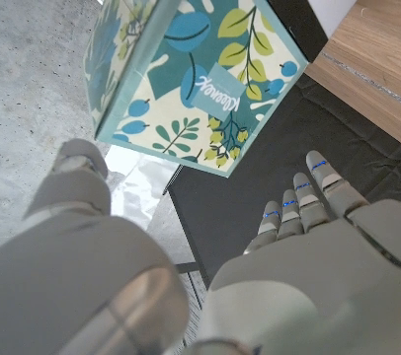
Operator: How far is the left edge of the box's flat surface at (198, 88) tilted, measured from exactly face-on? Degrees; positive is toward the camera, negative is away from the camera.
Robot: 22
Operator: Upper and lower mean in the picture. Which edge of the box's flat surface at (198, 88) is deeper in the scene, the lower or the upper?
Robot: Lower.
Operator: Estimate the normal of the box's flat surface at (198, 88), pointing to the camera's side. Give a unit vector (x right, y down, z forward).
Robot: (0.37, 0.67, -0.65)
